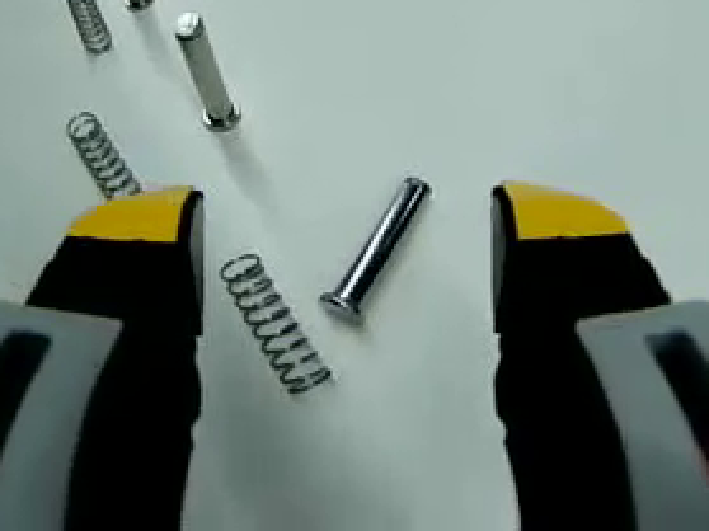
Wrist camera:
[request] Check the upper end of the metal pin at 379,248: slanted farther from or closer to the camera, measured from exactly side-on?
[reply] Farther
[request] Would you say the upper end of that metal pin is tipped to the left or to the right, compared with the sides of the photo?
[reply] Right
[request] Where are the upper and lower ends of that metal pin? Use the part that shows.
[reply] 419,179 and 337,314
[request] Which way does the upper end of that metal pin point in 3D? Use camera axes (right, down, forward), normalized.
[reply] (0.48, -0.82, 0.29)
